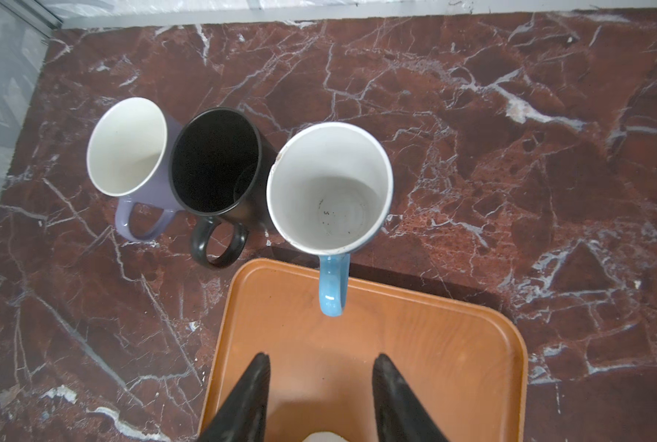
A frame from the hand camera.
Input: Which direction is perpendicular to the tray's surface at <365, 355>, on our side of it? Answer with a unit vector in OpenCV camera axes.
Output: [-0.17, -0.17, -0.97]
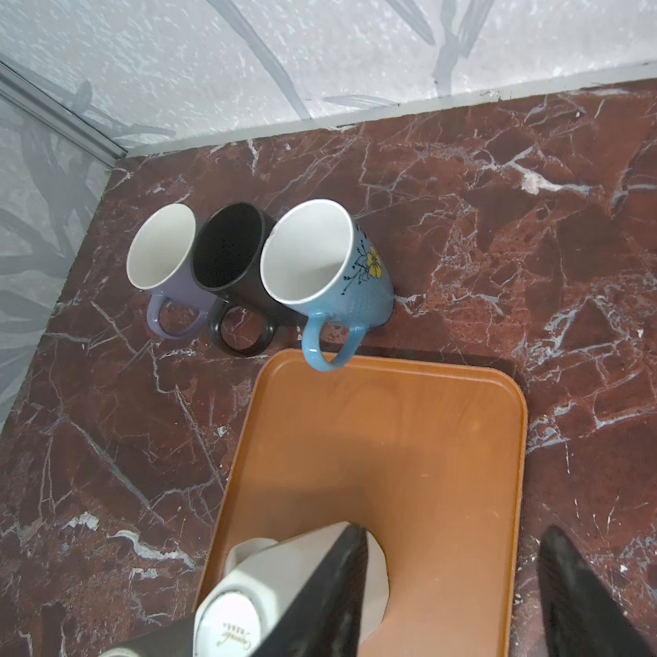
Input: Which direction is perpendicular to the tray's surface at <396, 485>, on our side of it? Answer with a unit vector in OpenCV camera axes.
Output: [-0.56, -0.31, -0.77]
